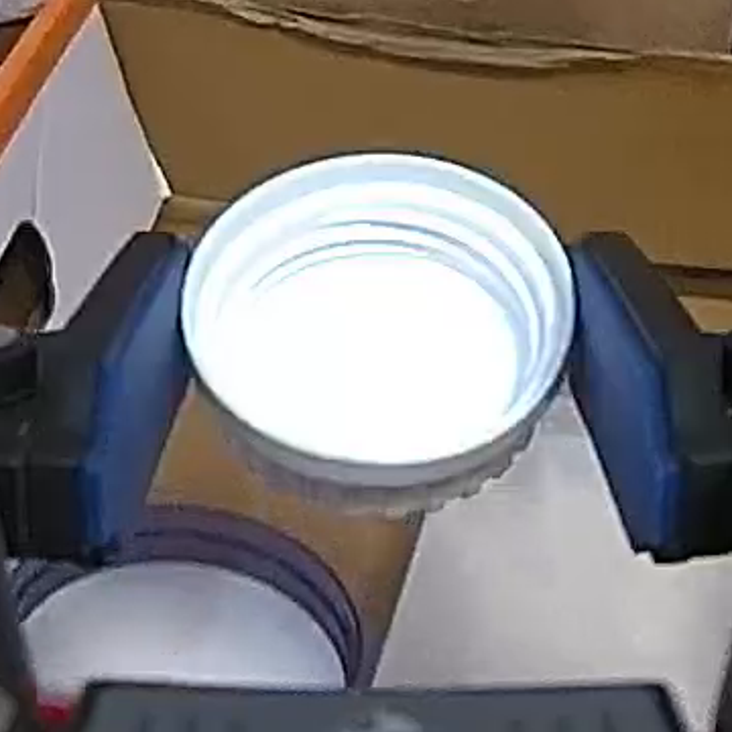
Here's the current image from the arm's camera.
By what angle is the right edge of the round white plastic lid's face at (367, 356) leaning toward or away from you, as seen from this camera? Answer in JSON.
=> {"direction": "away", "degrees": 2}
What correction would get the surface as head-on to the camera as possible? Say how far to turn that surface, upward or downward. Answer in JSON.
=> {"turn": "down", "degrees": 28}
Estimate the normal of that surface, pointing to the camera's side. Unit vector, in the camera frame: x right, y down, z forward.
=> [0.04, -0.47, -0.88]
